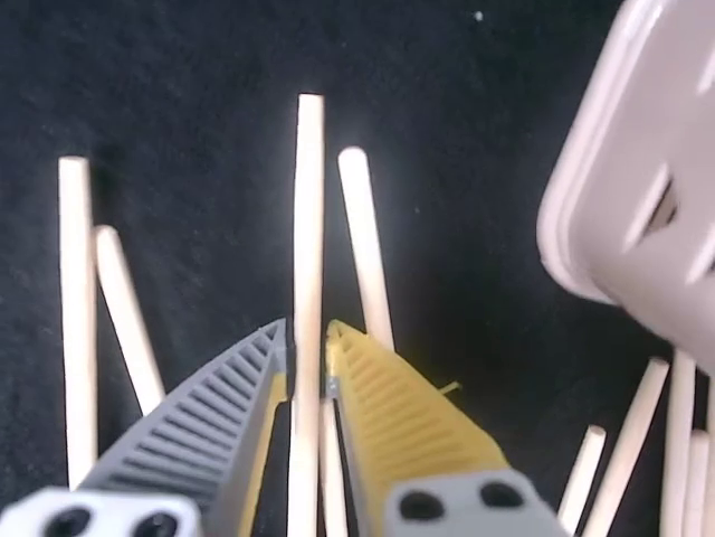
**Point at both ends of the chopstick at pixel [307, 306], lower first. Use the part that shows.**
[302, 536] and [310, 94]

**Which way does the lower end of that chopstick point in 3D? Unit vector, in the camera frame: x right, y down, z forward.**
(-0.05, 0.94, 0.34)

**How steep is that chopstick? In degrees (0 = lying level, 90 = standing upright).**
0 degrees.

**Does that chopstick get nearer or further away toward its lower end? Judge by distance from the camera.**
Further away.

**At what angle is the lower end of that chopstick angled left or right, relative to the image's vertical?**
1 degree left.

